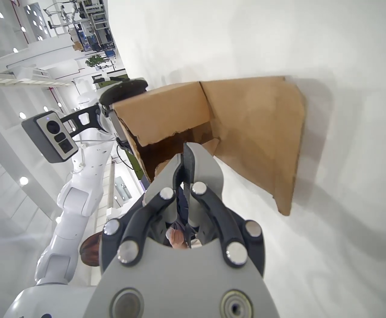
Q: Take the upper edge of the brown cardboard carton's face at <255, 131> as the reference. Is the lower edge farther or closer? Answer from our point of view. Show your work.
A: Normal (right, down, forward): (-0.87, 0.40, -0.27)
Result: farther
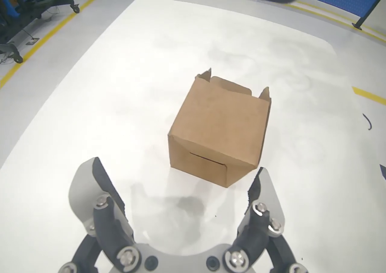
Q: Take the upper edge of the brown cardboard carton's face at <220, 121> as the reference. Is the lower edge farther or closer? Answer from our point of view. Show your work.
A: Normal (right, down, forward): (0.09, -0.54, -0.83)
Result: closer
